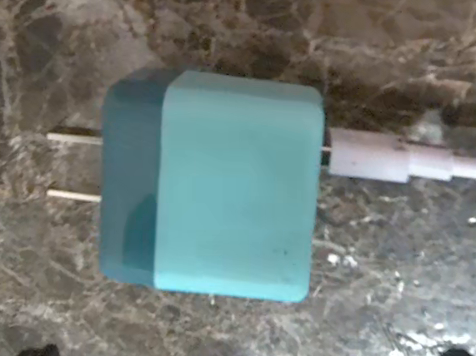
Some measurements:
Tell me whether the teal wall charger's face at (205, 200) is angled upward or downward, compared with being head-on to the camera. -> Downward.
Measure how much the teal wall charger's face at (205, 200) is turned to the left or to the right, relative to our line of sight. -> To the left by 10 deg.
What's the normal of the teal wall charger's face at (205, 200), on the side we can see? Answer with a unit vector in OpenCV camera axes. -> x=-0.10, y=0.34, z=-0.94
